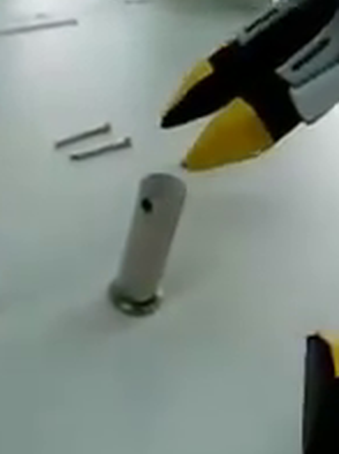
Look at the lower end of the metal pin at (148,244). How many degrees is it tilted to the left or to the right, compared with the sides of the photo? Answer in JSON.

{"direction": "left", "degrees": 16}

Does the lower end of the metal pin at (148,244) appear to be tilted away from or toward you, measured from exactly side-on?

away

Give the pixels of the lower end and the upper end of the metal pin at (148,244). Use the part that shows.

(127,313) and (167,174)

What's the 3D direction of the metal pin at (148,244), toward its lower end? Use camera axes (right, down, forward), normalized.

x=-0.23, y=0.78, z=0.59

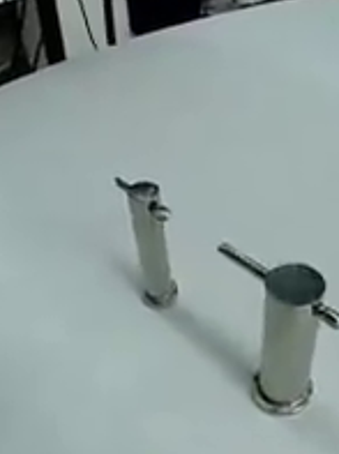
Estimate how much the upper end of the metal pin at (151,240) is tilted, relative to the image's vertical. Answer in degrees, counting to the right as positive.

-9

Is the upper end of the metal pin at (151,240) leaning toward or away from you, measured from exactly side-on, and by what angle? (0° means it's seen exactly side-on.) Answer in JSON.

{"direction": "toward", "degrees": 40}

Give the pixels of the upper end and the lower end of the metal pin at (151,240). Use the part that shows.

(140,174) and (162,306)

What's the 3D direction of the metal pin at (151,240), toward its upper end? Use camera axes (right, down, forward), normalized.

x=-0.10, y=-0.78, z=-0.61

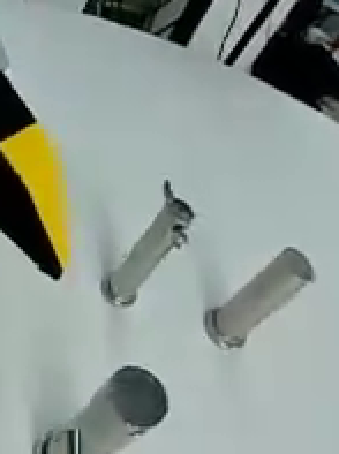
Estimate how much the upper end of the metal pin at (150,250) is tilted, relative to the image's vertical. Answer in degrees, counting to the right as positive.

39

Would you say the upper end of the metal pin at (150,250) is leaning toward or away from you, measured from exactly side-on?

toward

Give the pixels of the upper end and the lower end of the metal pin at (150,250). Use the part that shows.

(191,200) and (108,301)

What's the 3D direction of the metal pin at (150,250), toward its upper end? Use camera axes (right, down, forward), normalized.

x=0.51, y=-0.63, z=-0.58

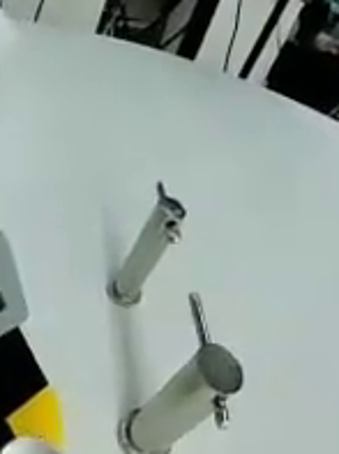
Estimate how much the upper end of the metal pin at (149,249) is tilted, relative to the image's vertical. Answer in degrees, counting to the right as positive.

31

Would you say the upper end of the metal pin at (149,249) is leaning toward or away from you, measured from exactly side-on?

toward

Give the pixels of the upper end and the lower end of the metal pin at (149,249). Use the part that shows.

(180,196) and (117,302)

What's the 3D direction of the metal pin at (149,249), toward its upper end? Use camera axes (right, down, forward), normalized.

x=0.42, y=-0.69, z=-0.59

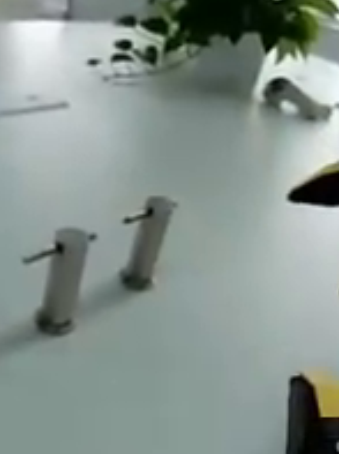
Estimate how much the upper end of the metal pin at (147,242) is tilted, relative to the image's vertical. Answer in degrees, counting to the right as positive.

16

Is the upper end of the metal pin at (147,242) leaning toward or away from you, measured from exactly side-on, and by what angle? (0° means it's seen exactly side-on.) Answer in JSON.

{"direction": "toward", "degrees": 24}

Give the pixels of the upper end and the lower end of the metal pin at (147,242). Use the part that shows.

(160,195) and (134,289)

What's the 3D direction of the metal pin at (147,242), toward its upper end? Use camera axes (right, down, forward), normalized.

x=0.26, y=-0.90, z=-0.36

